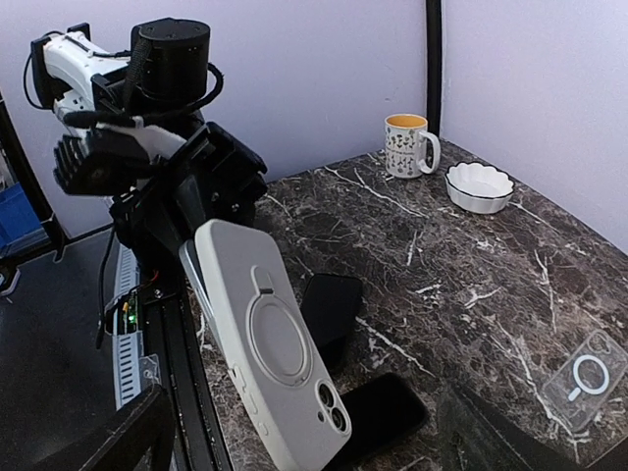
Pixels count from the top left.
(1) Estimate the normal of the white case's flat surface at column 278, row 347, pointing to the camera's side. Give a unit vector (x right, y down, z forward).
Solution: (0.80, -0.48, -0.35)
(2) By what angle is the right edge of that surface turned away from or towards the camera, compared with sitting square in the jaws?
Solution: 53 degrees away from the camera
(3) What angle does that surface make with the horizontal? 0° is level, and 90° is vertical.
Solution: 59 degrees
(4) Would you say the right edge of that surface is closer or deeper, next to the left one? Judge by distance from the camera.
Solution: Deeper
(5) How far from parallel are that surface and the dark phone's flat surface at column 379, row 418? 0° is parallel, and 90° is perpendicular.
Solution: 58 degrees
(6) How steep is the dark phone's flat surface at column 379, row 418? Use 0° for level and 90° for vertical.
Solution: 1 degree
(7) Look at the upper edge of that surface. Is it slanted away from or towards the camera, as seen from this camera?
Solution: Away from the camera
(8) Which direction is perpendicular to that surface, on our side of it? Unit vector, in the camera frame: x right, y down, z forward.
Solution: (-0.07, -0.79, -0.61)
